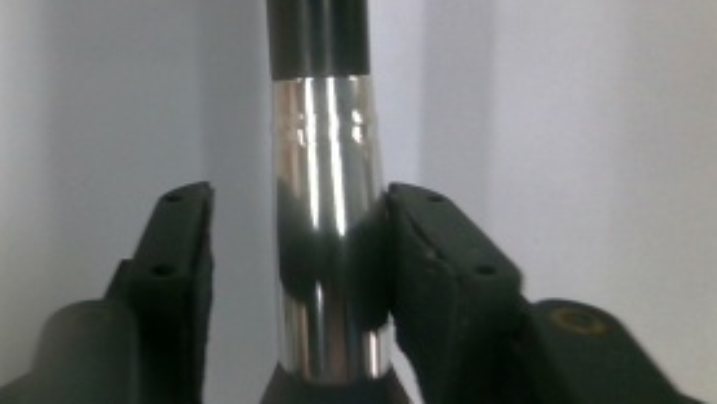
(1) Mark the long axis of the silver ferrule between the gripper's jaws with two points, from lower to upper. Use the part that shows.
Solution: column 336, row 382 and column 320, row 77
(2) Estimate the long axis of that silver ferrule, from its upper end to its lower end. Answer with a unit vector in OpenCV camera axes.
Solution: [0.05, 1.00, 0.07]
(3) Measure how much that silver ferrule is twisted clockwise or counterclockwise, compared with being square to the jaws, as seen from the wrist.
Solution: counterclockwise by 4°
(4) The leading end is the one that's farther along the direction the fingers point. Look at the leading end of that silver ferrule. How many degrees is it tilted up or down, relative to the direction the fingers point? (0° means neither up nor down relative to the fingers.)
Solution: up by 75°
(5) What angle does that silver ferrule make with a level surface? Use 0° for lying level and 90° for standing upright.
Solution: 2°
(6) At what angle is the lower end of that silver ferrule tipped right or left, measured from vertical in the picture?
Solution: right by 3°
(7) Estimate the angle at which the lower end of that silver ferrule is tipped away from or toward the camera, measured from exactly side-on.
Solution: away by 7°
